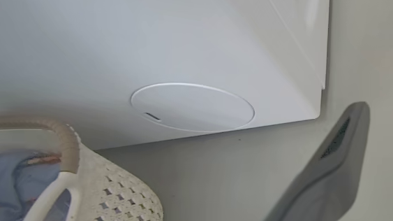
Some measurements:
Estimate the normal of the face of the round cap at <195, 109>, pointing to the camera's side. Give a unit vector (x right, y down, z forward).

[-0.17, 0.89, -0.42]

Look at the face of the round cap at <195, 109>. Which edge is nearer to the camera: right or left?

Right.

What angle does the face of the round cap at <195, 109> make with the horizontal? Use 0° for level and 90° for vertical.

90°.

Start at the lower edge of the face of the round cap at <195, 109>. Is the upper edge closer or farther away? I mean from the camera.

Closer.

